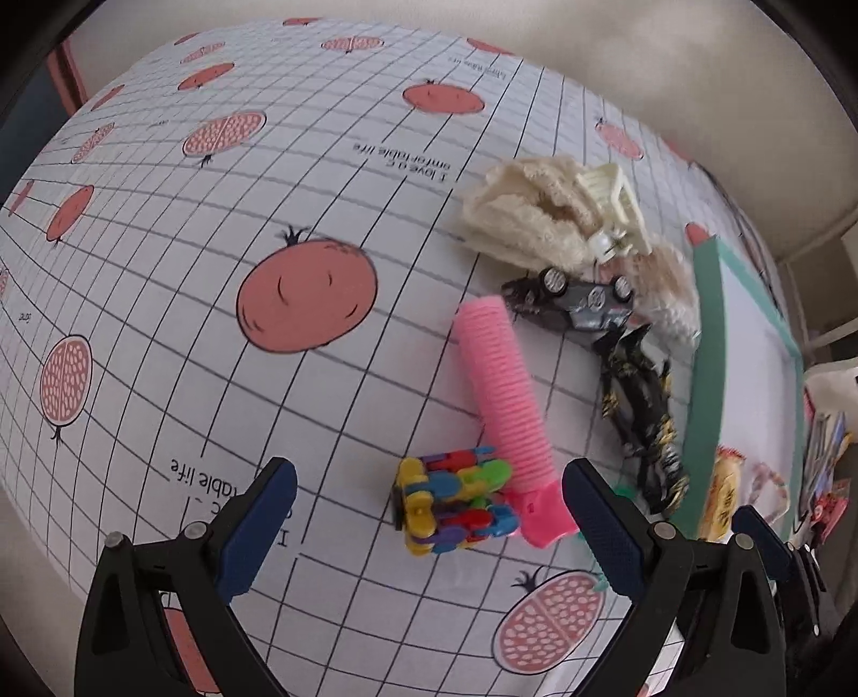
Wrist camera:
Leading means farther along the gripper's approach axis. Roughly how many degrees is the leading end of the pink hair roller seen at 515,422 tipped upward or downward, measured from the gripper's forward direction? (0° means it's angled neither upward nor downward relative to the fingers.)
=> 59° up
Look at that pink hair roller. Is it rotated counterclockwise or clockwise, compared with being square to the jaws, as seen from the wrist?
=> CCW
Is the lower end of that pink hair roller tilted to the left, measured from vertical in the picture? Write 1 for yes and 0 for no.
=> 0
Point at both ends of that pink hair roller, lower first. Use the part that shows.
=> 550,545 and 472,300
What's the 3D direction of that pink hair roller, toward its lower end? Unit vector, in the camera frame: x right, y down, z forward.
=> x=0.28, y=0.91, z=-0.31
